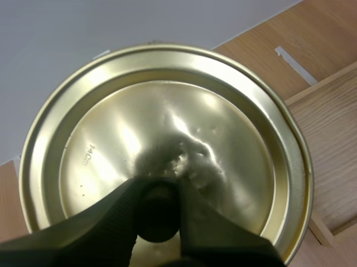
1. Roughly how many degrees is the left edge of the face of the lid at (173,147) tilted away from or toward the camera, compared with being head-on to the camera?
away by 3°
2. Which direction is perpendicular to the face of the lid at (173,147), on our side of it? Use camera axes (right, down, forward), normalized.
[-0.03, -0.03, -1.00]
